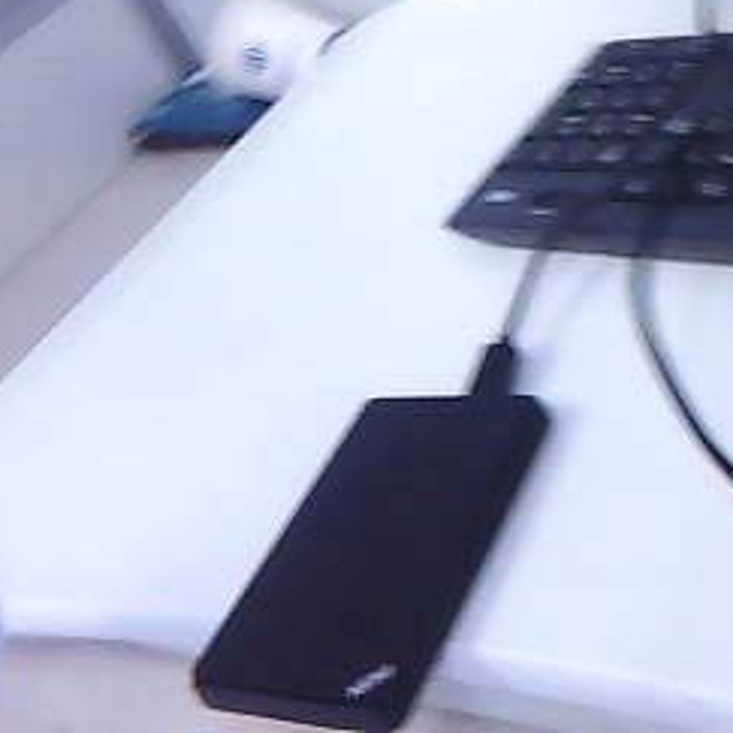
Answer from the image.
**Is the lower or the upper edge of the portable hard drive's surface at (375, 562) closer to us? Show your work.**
Normal (right, down, forward): (-0.48, -0.71, -0.51)
Result: lower

